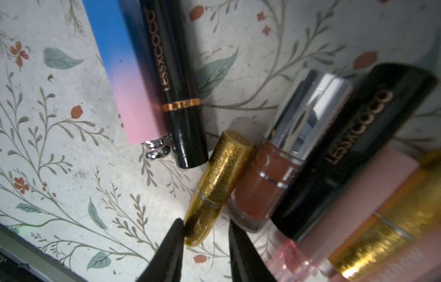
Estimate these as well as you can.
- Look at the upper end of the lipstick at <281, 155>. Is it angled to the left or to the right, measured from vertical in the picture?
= To the right.
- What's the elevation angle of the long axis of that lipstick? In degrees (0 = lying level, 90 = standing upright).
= 1 deg.
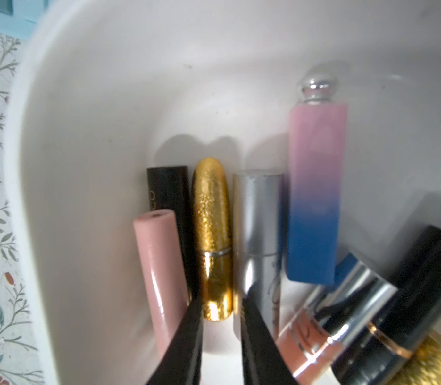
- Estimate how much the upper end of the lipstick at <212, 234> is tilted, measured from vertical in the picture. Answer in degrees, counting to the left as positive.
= 4
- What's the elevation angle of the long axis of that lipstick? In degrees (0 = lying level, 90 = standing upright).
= 3 deg.
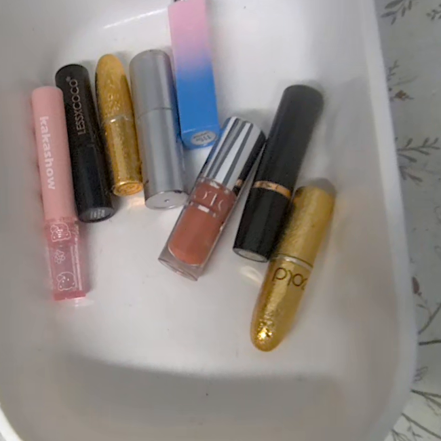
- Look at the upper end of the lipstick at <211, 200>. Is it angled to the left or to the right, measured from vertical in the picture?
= To the right.
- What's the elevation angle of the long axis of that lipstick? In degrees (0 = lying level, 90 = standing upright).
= 7 deg.
